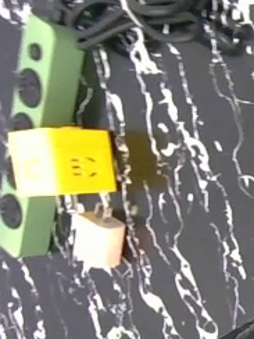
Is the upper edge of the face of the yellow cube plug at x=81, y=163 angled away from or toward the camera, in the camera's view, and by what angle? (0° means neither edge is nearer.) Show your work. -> Normal (right, down, forward): [0.58, -0.06, -0.81]
Result: Away by 4°
